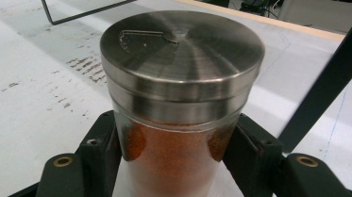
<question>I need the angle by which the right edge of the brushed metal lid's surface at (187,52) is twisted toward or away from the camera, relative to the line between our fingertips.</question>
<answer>1° toward</answer>
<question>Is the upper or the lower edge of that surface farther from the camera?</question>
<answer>upper</answer>
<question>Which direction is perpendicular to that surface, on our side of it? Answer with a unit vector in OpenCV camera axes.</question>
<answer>(0.07, -0.74, -0.67)</answer>
